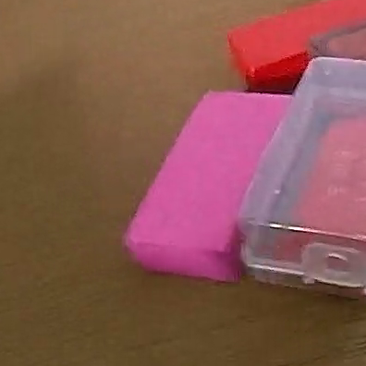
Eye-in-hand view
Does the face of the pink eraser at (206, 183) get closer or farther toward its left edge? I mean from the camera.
Farther

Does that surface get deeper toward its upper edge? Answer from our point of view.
Yes

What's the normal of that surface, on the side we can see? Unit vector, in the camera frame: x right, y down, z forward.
x=-0.29, y=-0.64, z=-0.71

